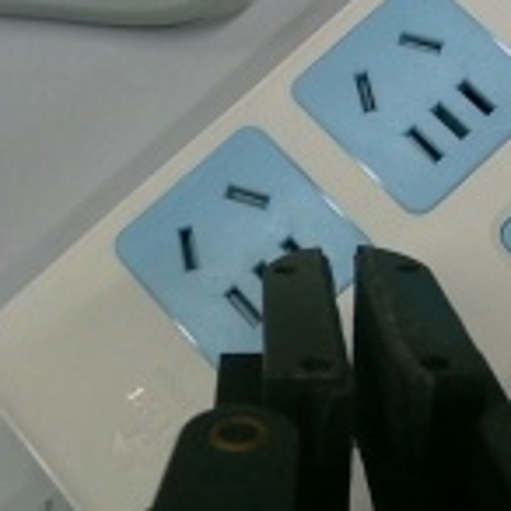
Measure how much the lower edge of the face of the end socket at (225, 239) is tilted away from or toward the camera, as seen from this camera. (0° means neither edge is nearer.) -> 15 degrees toward the camera
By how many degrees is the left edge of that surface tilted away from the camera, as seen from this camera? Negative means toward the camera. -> 10
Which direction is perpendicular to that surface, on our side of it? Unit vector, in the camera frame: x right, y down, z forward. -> [-0.12, -0.23, -0.96]
